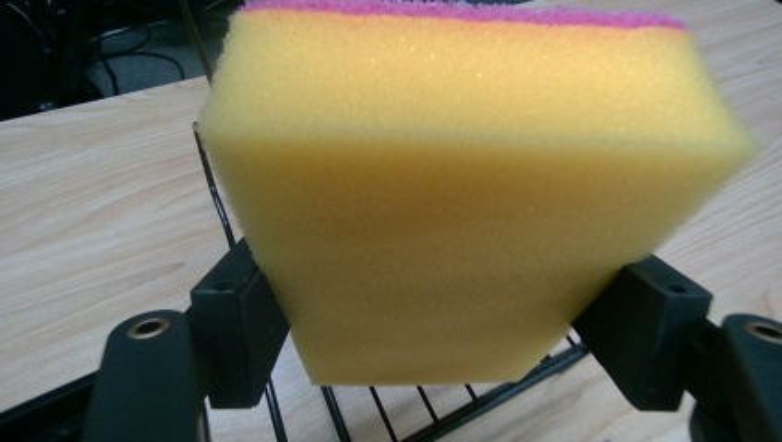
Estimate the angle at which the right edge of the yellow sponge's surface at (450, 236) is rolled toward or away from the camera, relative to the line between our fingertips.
0°
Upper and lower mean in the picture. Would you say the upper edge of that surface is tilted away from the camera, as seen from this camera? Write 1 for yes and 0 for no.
0
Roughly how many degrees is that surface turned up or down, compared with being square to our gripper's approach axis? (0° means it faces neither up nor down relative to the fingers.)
down by 36°
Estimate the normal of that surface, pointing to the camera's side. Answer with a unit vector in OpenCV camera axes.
x=0.01, y=0.81, z=-0.59
